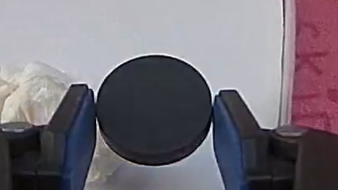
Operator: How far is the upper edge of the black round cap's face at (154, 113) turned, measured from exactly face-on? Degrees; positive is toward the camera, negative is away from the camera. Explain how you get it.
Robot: Normal (right, down, forward): (-0.10, -0.38, -0.92)
Result: -21
